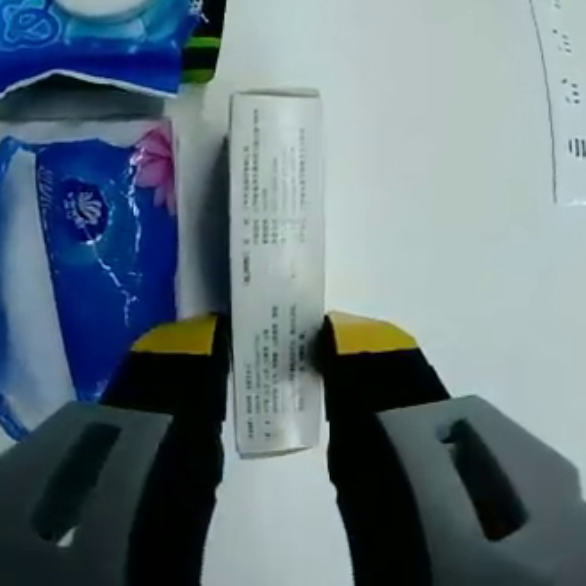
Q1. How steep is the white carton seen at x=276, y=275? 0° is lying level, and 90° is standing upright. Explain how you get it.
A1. Ends: upper x=274, y=91; lower x=276, y=455
Axis, lower to upper (right, down, forward): (0.00, -0.98, -0.21)
Up: (0.23, 0.23, -0.95)
Result: 1 degree

